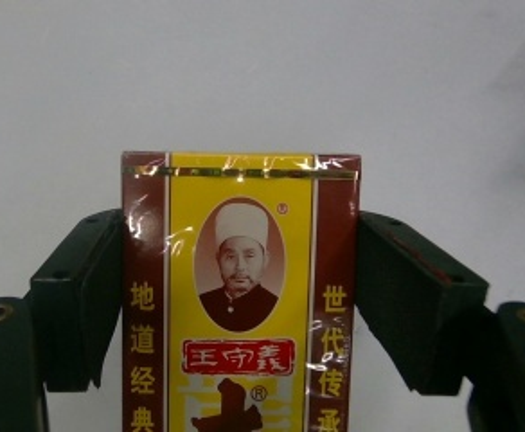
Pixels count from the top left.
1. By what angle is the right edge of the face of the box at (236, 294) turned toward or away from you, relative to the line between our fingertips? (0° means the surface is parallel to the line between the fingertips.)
0°
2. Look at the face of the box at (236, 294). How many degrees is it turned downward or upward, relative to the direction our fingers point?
upward by 18°
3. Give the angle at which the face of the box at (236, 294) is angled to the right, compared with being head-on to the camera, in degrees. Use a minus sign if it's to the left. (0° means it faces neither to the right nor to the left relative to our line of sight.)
5
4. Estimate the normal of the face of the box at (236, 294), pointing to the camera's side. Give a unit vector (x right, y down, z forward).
[0.16, -0.01, -0.99]
